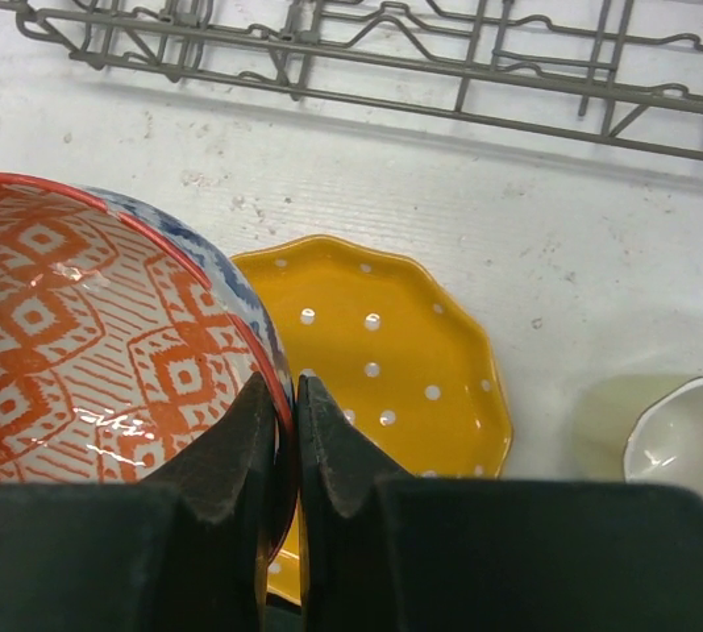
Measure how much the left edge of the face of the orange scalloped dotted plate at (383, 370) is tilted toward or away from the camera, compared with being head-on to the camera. 2° away.
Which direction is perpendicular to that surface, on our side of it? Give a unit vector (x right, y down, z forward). (-0.10, 0.00, -1.00)
